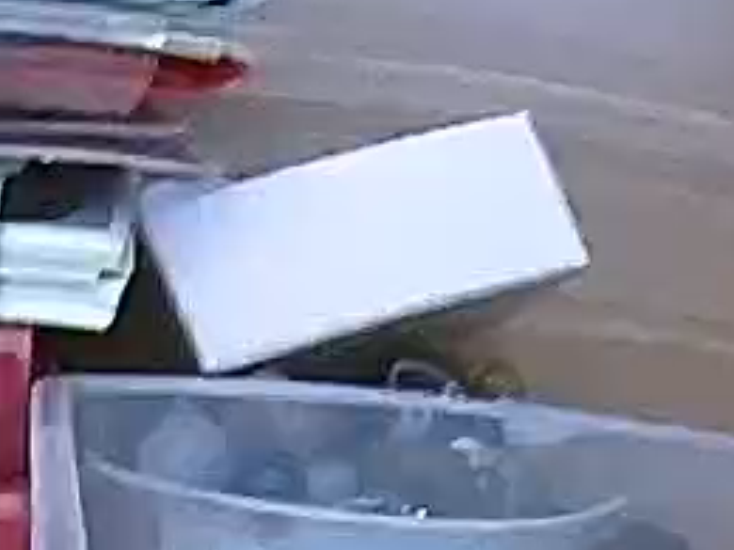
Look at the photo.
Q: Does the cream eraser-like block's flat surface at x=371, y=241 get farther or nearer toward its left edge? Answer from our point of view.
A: Nearer.
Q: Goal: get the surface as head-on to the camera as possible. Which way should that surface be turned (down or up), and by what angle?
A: Turn it down by 9°.
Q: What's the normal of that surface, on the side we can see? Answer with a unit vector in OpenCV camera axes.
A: (0.14, -0.13, -0.98)
